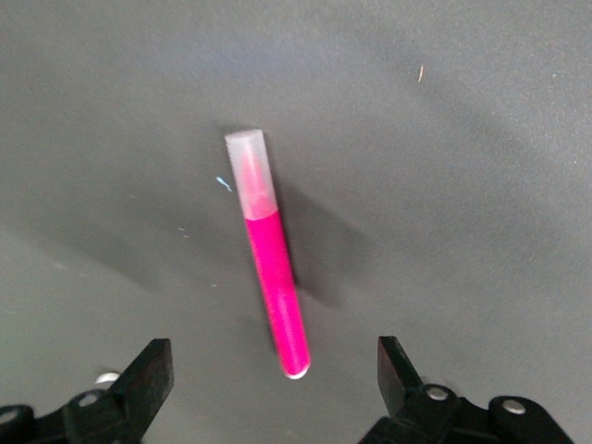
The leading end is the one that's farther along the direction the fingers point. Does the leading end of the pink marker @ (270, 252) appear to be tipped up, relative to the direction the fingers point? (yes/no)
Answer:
no
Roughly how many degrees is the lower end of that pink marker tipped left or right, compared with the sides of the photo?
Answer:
13 degrees right
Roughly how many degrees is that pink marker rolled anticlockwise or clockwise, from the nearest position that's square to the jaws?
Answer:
9 degrees anticlockwise
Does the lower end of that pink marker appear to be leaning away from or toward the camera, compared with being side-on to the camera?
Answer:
away from the camera
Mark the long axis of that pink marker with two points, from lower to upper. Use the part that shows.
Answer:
(298, 378) and (242, 131)
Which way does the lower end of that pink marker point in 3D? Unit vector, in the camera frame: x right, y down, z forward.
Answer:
x=0.17, y=0.90, z=0.40
